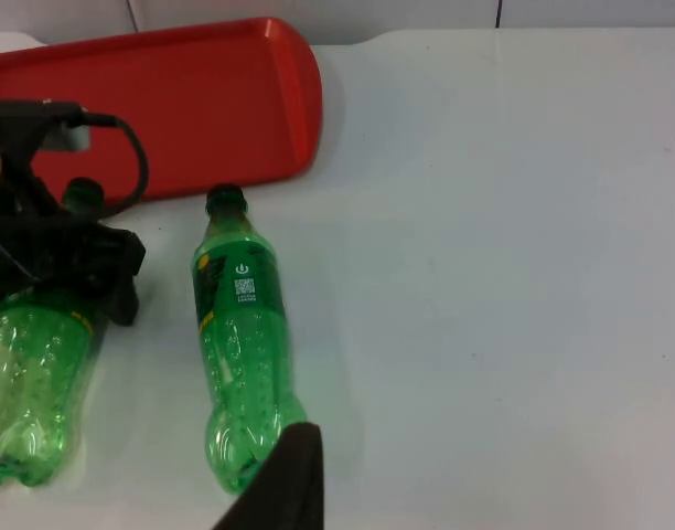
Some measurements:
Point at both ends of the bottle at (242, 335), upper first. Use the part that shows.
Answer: (224, 184) and (259, 490)
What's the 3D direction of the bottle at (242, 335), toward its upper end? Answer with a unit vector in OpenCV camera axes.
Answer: (-0.18, -0.77, 0.61)
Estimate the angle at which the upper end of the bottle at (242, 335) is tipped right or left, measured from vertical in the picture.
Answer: left by 7°
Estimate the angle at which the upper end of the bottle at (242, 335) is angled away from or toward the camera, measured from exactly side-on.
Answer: away by 35°
